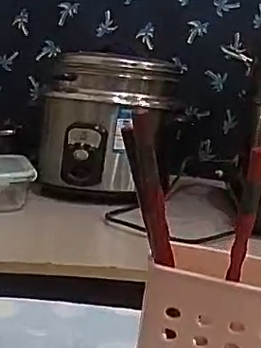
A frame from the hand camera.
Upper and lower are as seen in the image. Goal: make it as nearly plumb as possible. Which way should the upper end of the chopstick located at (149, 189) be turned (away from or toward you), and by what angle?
turn it 16° away from me

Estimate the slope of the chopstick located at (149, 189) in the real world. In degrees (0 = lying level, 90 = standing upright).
67°

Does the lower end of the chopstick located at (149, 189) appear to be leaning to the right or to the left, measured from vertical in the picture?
to the right

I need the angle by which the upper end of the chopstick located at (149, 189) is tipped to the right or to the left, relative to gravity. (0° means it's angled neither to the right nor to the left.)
18° to the left

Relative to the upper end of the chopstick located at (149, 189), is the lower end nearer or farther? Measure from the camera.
farther

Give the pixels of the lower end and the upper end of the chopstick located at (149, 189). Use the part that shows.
(166, 268) and (133, 111)

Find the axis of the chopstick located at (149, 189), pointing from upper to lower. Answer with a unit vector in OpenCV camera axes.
(0.20, 0.88, 0.42)

